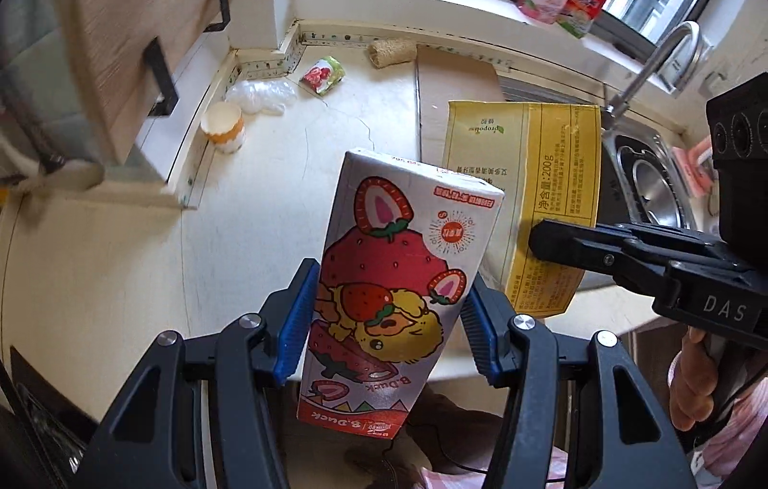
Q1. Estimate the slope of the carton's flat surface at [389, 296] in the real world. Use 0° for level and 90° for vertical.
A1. 40 deg

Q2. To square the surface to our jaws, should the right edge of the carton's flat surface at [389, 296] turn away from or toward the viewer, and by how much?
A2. turn it away from the viewer by 5 deg

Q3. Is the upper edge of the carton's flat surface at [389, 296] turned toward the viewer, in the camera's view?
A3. yes

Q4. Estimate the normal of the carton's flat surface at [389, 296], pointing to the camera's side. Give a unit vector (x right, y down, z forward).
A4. x=-0.07, y=0.35, z=-0.93

